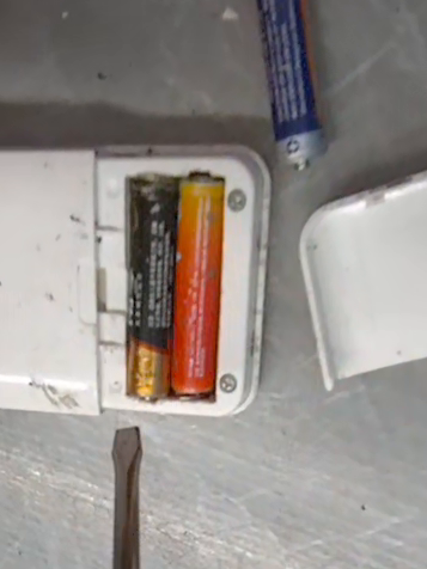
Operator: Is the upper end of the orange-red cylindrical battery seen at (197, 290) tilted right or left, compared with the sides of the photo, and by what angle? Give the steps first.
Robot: Ends: upper (203, 173); lower (191, 397)
Result: 3° right
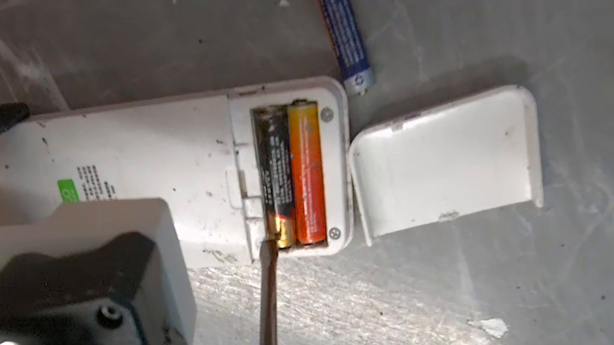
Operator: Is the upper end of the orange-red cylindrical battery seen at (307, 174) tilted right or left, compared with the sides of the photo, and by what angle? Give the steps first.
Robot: Ends: upper (302, 99); lower (312, 244)
Result: 4° left
